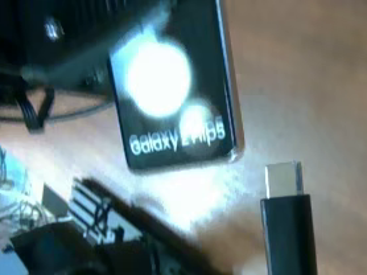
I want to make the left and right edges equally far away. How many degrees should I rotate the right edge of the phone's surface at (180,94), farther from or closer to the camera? turn it farther from the camera by 37 degrees
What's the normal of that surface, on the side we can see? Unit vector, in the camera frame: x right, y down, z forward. [-0.60, -0.02, -0.80]
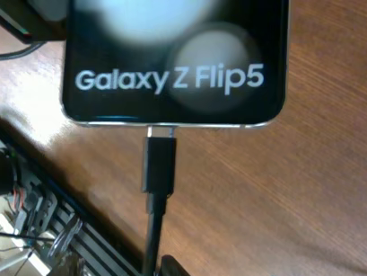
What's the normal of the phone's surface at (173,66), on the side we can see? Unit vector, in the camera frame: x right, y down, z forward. [-0.04, -0.13, -0.99]
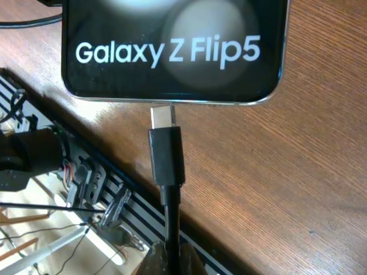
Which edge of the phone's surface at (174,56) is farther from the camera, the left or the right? left
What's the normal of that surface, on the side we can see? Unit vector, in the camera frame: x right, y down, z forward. [-0.26, 0.05, -0.96]
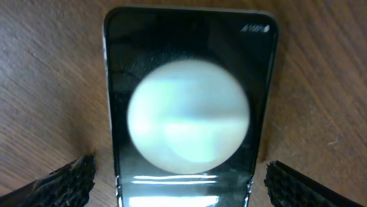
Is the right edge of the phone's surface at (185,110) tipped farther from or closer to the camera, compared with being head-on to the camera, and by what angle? farther by 4 degrees
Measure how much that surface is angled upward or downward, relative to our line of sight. down by 17 degrees
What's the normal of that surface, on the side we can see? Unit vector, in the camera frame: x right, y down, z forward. [0.06, 0.26, -0.96]
